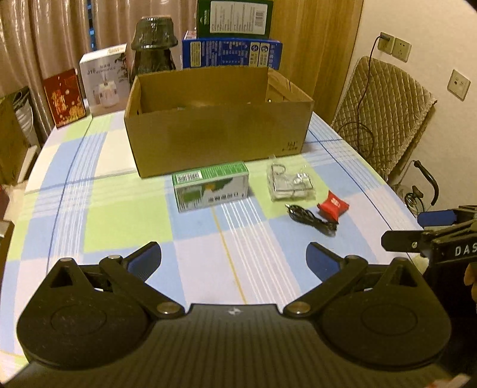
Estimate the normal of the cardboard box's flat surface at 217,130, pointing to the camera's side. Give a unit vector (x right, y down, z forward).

[0.30, 0.74, -0.61]

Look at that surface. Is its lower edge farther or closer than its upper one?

farther

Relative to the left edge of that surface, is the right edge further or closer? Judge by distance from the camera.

further

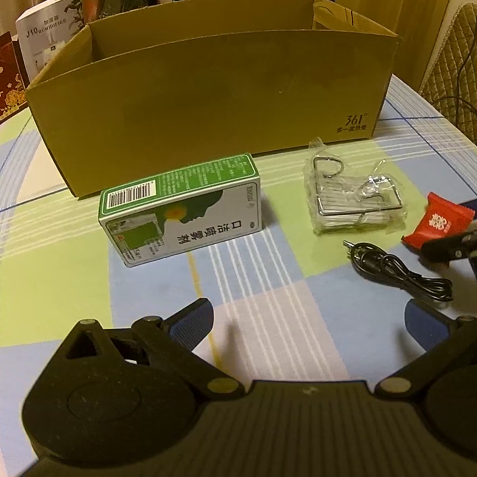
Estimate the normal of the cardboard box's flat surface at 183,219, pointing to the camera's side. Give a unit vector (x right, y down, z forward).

[0.26, 0.72, -0.64]

